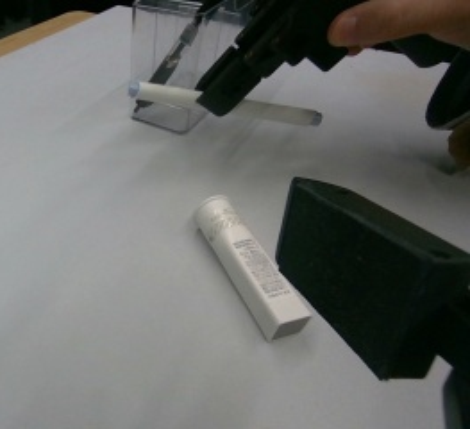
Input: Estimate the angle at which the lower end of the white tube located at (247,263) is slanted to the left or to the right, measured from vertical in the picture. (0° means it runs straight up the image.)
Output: to the right by 34 degrees
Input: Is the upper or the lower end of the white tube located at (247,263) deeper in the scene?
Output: the upper end
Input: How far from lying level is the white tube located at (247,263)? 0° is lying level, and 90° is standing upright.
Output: 3 degrees
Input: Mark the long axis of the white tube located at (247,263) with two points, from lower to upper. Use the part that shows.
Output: (294,333) and (205,201)
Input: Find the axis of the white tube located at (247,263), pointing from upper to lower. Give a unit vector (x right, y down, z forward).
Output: [0.48, 0.69, -0.54]
